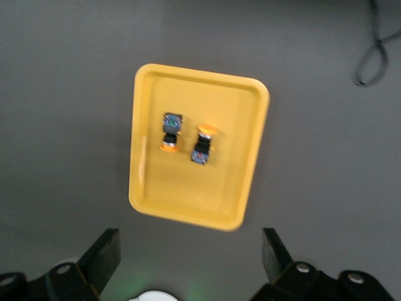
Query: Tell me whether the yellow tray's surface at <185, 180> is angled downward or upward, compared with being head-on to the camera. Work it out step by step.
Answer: Normal (right, down, forward): [-0.15, 0.27, -0.95]
Result: downward
